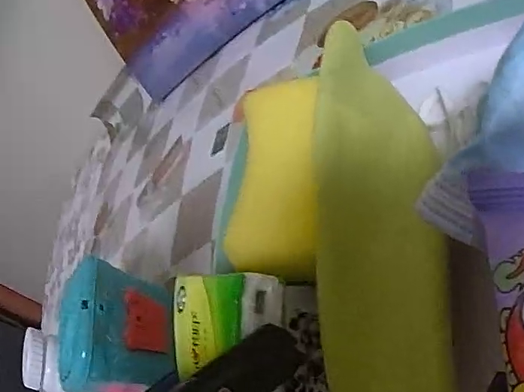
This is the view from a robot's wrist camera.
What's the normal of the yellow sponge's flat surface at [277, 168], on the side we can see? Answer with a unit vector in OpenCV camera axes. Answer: [-0.35, -0.51, -0.79]
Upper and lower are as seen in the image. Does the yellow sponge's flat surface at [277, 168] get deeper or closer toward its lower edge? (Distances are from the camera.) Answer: Closer
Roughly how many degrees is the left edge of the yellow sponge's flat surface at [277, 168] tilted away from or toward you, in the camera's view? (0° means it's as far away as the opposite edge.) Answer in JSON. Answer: {"direction": "away", "degrees": 22}
